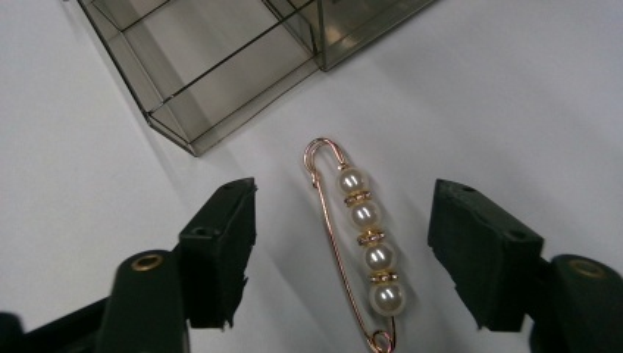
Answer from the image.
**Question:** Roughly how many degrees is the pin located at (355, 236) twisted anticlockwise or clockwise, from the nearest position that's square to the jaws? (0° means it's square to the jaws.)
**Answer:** Anticlockwise by 21 deg.

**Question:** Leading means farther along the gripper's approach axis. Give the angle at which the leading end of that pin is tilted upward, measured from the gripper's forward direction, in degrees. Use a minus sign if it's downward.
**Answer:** 52

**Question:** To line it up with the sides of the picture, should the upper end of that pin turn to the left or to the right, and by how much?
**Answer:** Turn it to the right by 19 deg.

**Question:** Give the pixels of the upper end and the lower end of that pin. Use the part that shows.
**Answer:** (321, 137) and (394, 351)

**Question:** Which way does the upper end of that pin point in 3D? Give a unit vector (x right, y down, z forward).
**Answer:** [-0.28, -0.90, 0.33]

